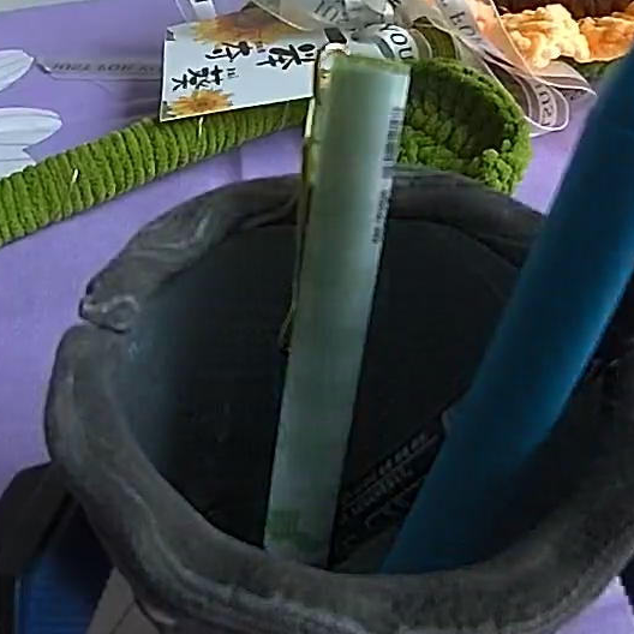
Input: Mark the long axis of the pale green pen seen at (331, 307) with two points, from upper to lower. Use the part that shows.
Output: (366, 50) and (298, 563)
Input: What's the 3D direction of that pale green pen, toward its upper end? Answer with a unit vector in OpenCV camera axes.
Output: x=0.12, y=-0.94, z=-0.31
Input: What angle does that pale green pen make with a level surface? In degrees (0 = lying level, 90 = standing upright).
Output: 63 degrees
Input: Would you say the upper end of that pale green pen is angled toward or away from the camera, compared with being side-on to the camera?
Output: Toward
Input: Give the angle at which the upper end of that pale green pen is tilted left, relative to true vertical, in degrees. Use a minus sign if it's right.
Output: -9
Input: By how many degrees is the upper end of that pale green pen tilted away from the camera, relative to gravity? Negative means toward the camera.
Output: 26
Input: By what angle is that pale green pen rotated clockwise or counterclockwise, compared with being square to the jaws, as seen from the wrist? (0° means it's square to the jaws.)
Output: 8 degrees clockwise
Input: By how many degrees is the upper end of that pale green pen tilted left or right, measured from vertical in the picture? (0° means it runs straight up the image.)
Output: 7 degrees right
